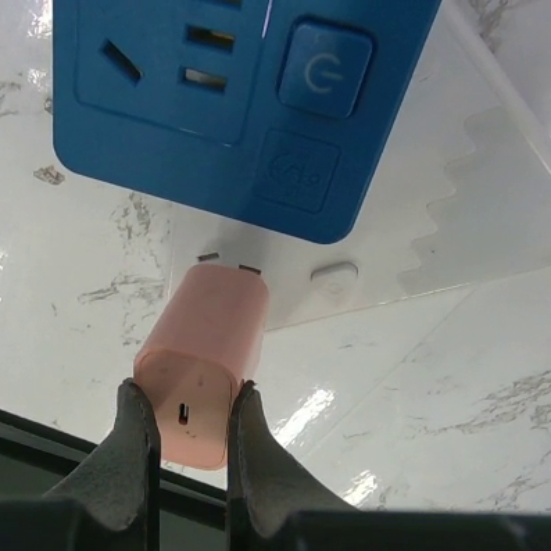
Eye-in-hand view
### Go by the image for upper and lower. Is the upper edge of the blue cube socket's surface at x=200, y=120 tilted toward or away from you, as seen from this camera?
toward

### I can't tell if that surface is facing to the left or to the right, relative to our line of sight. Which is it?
left

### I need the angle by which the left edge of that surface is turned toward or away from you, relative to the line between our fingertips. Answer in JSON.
{"direction": "away", "degrees": 15}

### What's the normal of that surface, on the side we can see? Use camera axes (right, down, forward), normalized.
(-0.15, 0.53, -0.84)

